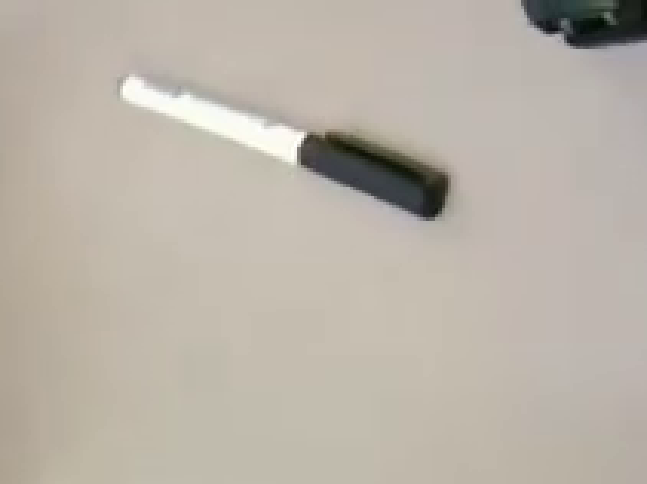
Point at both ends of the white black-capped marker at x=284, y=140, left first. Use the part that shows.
x=119, y=90 and x=445, y=200

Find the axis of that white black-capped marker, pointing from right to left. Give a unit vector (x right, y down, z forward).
(-0.71, -0.30, 0.64)

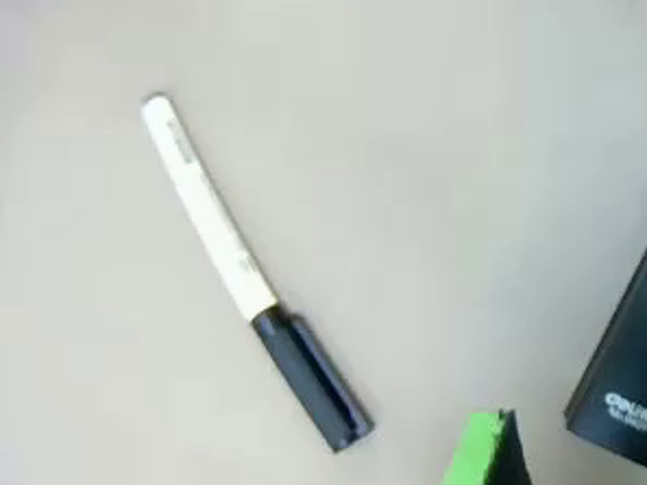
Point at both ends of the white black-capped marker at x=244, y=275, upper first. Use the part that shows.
x=144, y=101 and x=357, y=439

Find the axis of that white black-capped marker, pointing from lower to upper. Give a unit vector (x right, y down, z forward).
(-0.55, -0.77, 0.33)

